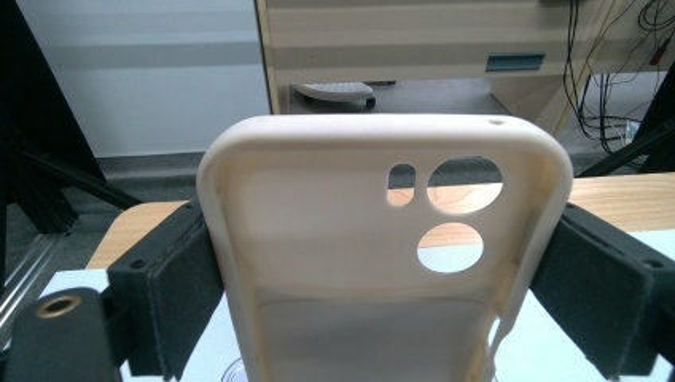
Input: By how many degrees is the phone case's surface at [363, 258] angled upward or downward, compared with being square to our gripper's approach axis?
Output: down by 10 degrees
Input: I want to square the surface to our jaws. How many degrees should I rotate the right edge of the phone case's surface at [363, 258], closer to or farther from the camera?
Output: turn it closer to the camera by 1 degree
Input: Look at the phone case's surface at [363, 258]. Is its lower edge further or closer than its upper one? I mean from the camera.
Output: further
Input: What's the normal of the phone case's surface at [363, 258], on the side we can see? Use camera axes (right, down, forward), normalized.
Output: [0.02, 0.46, -0.89]
